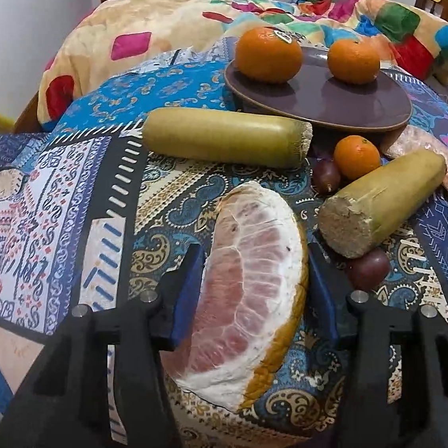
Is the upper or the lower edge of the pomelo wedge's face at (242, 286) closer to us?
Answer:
lower
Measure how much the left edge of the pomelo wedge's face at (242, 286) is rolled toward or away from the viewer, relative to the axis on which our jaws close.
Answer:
22° away
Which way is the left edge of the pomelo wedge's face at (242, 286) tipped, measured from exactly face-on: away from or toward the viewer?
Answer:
away
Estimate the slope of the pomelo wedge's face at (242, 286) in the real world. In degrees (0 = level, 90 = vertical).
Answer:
23°
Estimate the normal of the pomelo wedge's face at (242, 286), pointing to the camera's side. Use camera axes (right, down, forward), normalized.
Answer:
(-0.44, -0.55, -0.71)
